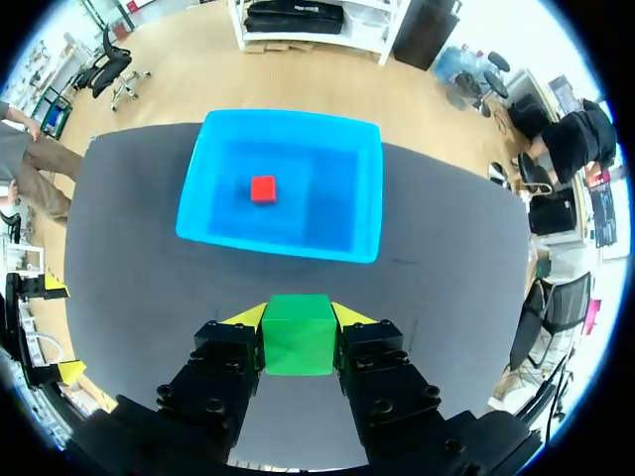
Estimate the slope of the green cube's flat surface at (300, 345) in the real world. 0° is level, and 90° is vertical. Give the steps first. Normal (right, down, forward): x=0.08, y=0.02, z=-1.00
Up: x=0.08, y=-0.09, z=-0.99
Result: 6°
